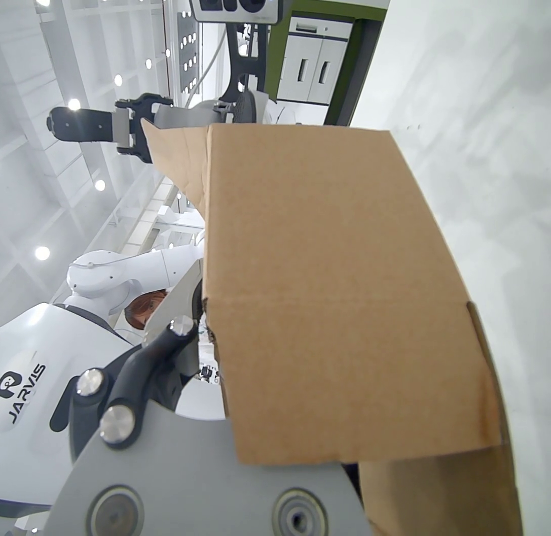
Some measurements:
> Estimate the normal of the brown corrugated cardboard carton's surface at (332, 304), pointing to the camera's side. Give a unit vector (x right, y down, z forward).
x=0.23, y=-0.43, z=-0.87
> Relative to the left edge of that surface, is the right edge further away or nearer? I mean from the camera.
Further away
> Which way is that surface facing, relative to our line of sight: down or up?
Up
